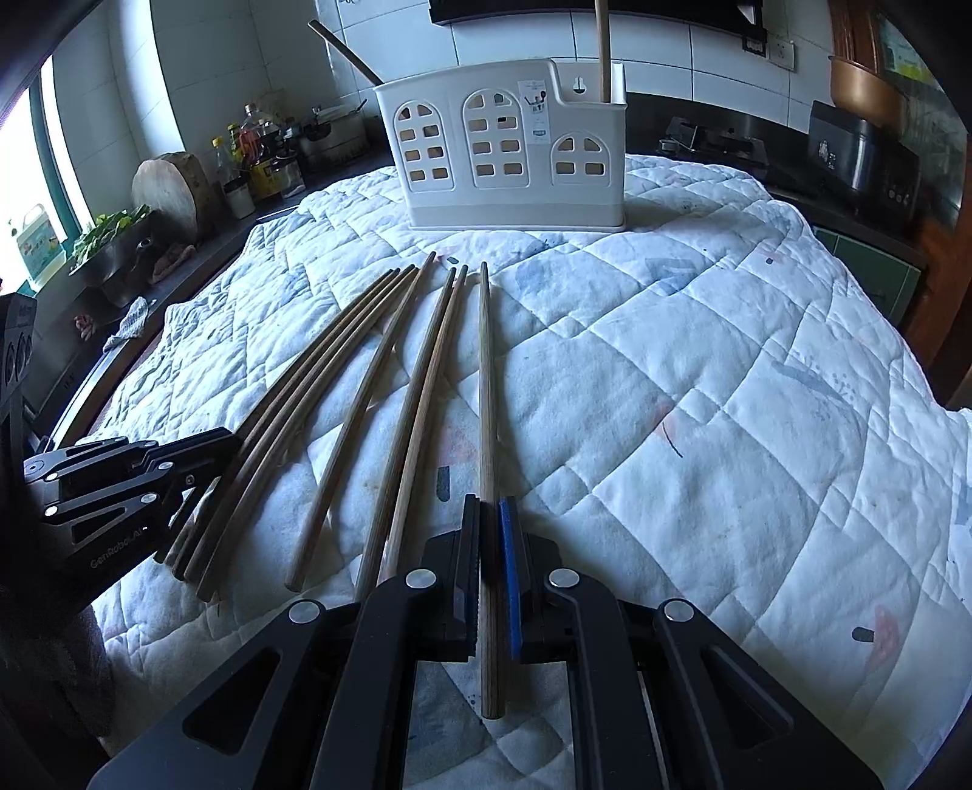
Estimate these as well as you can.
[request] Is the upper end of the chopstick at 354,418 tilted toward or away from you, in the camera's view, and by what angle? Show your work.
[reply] Ends: upper 434,251; lower 293,591
Axis, lower to upper (right, down, forward): [0.13, -0.74, 0.66]
Result: 42° away.
